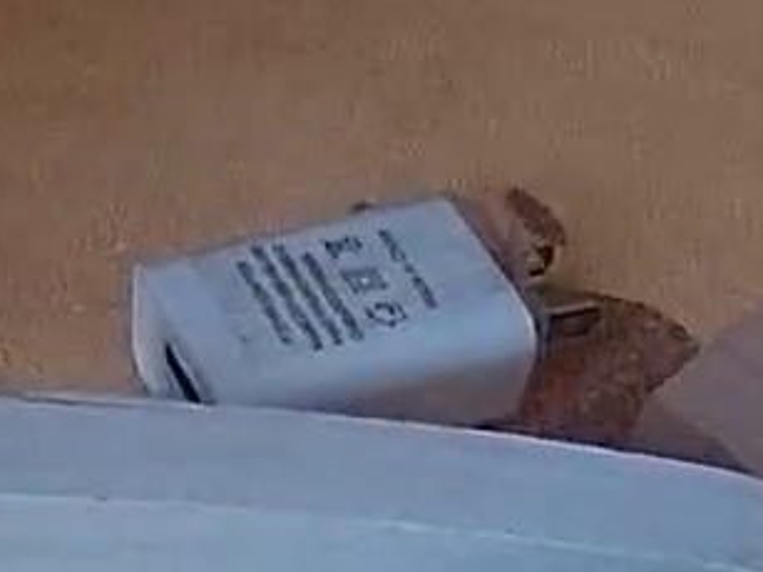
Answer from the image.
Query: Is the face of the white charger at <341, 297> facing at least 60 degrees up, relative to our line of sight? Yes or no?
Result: no
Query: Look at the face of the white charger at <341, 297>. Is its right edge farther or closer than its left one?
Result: farther
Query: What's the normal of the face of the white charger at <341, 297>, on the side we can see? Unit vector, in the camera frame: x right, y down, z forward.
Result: [0.13, -0.70, -0.70]
